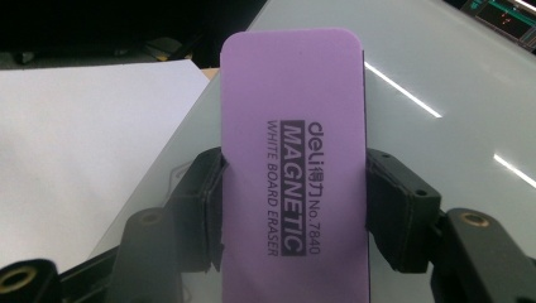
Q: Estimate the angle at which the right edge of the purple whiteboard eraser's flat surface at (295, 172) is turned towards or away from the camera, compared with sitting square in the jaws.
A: 6 degrees towards the camera
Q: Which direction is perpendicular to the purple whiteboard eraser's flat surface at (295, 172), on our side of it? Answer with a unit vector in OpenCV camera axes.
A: [-0.10, -0.08, -0.99]
